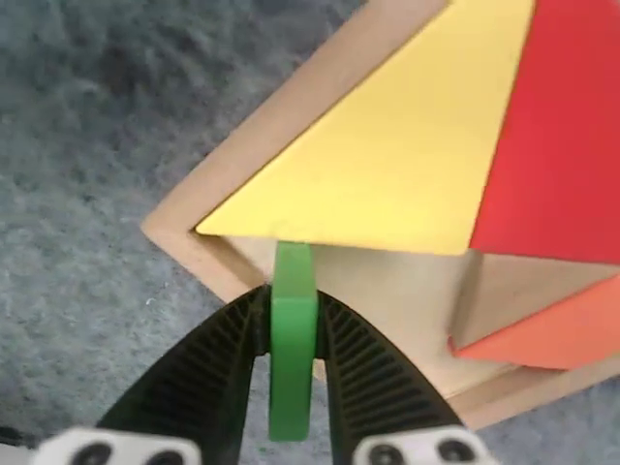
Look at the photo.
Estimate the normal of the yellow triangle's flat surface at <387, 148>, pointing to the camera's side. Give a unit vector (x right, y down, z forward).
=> (-0.08, 0.52, -0.85)
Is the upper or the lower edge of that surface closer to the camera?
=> Upper
